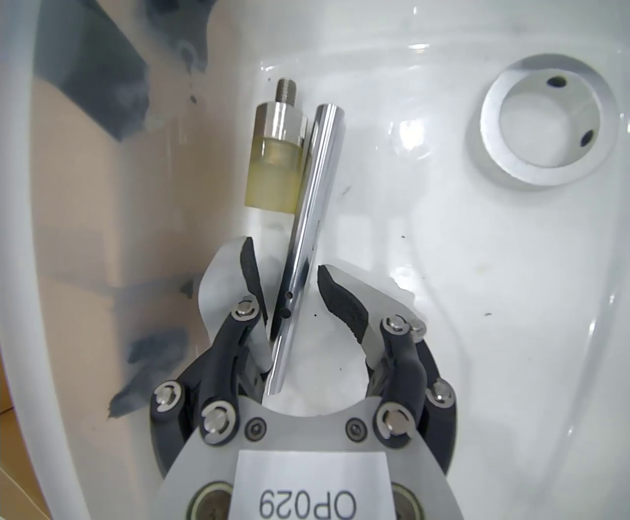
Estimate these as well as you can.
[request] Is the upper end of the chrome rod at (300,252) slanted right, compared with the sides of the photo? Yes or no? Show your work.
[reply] Ends: upper (332,104); lower (270,394)
Result: Yes.
